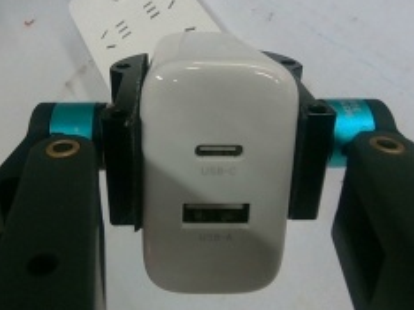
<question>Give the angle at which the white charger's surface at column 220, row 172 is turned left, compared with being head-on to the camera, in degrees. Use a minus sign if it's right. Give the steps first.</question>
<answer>Normal (right, down, forward): x=0.06, y=0.37, z=-0.93
Result: -5</answer>
